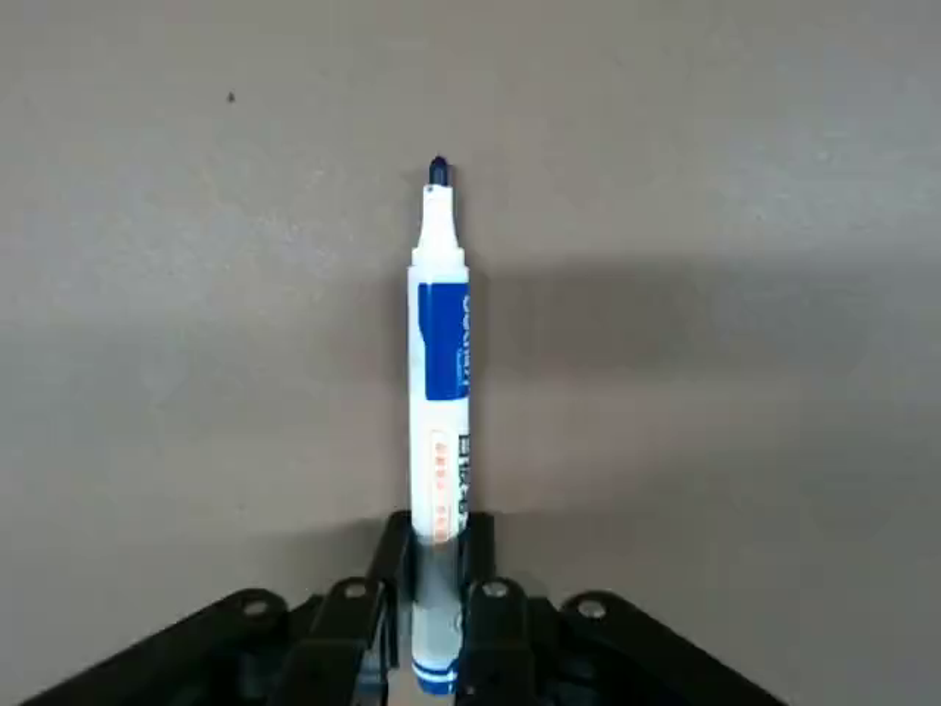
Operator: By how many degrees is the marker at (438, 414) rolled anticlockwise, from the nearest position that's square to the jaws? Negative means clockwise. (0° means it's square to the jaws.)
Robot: -1
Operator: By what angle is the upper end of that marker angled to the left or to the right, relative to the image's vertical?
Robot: 0 degrees
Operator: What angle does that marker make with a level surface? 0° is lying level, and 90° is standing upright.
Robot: 1 degree
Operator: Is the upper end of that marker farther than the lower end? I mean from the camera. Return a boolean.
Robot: false
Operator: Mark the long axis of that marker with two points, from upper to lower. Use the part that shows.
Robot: (438, 156) and (438, 693)
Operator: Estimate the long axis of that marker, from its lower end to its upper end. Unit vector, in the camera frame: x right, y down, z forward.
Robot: (0.01, -1.00, -0.10)
